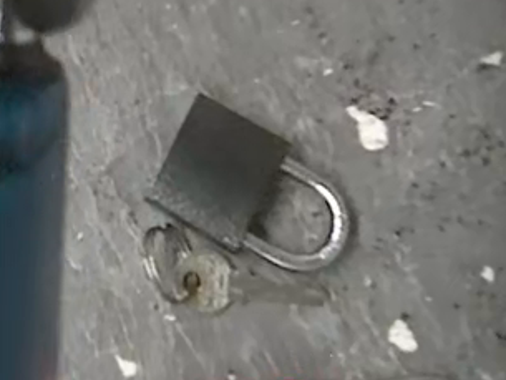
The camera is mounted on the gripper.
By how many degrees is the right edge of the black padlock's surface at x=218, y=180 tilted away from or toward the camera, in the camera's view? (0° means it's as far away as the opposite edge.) Away by 7 degrees
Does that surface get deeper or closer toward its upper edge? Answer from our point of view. Deeper
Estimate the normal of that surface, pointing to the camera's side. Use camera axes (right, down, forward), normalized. [0.14, -0.19, -0.97]
